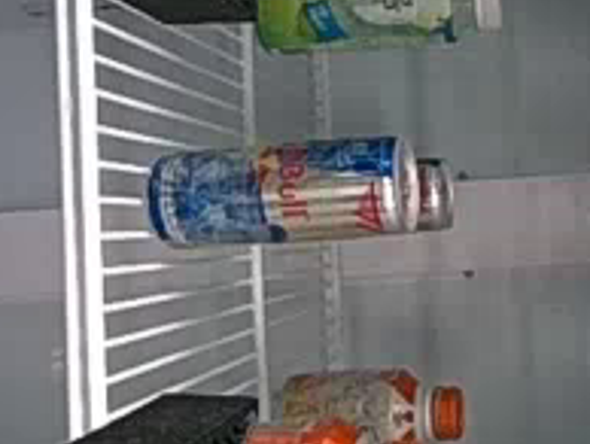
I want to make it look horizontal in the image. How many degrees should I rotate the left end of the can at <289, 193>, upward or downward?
Turn it 5 degrees upward

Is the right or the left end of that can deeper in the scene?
The left end

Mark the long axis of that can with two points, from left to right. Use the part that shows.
<147, 207> and <416, 181>

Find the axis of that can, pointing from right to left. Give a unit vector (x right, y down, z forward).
(-0.95, 0.09, 0.31)

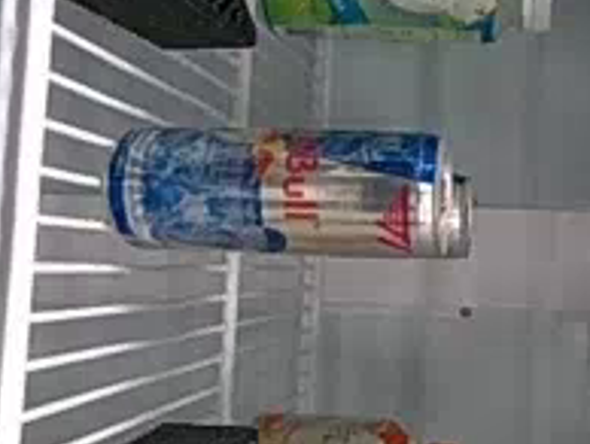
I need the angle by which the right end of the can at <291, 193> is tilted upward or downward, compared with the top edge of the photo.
2 degrees downward

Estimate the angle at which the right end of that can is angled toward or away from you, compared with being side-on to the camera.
16 degrees toward me

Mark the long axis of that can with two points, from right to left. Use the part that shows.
<451, 198> and <107, 187>

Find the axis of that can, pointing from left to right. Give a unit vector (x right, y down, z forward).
(0.97, 0.03, -0.26)

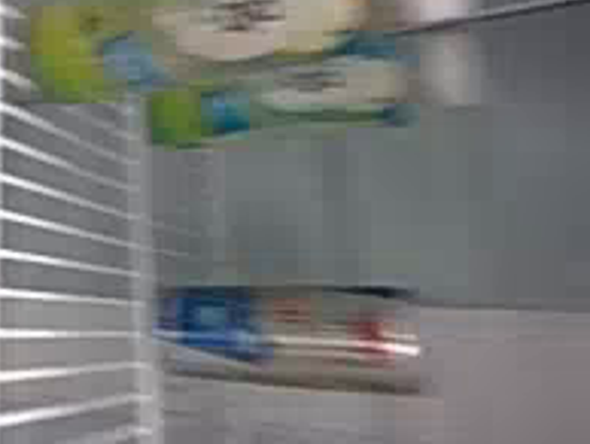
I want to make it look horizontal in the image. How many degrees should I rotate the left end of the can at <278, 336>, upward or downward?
Turn it 5 degrees downward

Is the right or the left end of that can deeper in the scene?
The left end

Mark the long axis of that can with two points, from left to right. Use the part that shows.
<156, 325> and <421, 350>

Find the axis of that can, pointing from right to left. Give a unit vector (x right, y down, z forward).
(-0.98, 0.05, 0.18)

